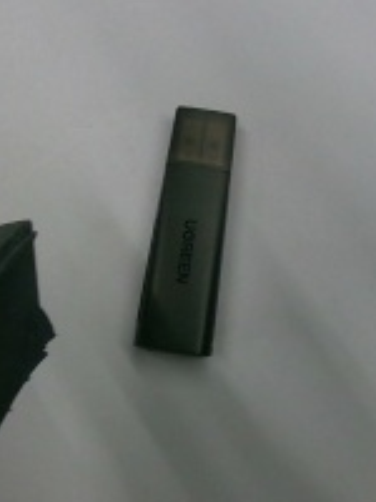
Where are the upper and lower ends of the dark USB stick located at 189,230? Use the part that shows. 208,110 and 170,352
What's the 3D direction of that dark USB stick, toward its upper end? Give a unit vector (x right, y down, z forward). x=0.15, y=-0.97, z=0.19
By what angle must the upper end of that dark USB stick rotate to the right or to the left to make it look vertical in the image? Turn it 9 deg left.
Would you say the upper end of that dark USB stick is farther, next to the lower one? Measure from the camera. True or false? True.
